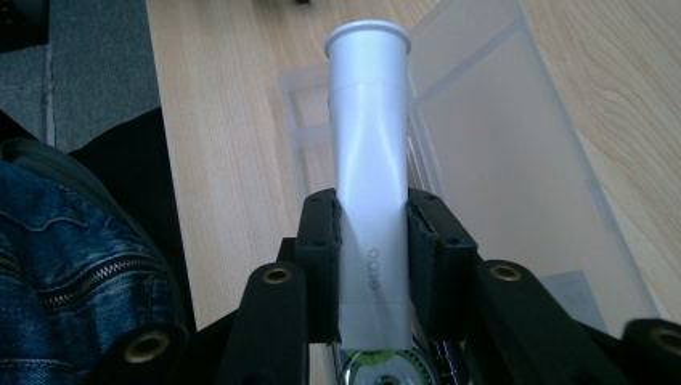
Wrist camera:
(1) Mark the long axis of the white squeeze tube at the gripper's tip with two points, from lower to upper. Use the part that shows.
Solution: <379, 350> and <365, 21>
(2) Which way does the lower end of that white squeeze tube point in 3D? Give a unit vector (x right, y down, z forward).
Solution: [0.03, 0.99, -0.14]
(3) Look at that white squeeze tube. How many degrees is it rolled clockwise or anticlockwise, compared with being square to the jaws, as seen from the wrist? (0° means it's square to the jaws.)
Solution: 2° anticlockwise.
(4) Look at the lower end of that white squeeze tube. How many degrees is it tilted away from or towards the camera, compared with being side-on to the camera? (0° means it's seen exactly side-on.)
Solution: 11° towards.
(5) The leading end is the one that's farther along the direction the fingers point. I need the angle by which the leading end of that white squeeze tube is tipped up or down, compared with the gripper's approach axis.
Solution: 64° up.
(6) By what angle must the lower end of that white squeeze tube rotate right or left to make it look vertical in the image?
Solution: Turn it 2° left.
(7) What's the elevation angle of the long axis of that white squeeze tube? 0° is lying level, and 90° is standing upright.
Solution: 10°.
